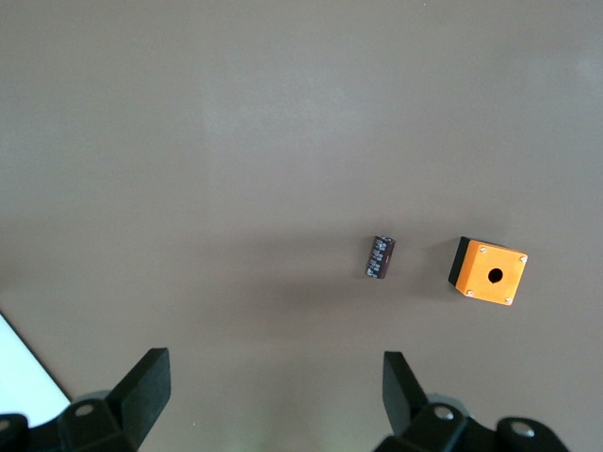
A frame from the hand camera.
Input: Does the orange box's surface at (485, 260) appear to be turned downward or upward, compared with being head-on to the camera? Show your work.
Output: Normal (right, down, forward): x=-0.03, y=0.16, z=-0.99
Result: down
